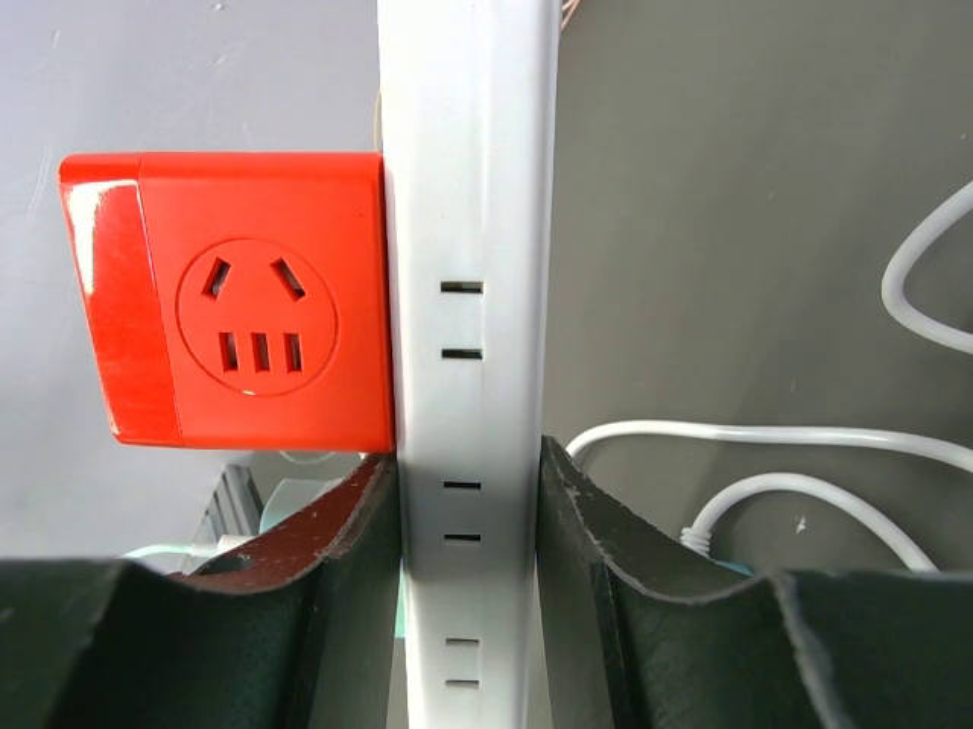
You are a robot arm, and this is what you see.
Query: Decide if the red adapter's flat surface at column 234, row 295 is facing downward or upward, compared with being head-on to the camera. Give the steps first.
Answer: Normal (right, down, forward): (-0.01, 0.31, -0.95)
Result: Downward
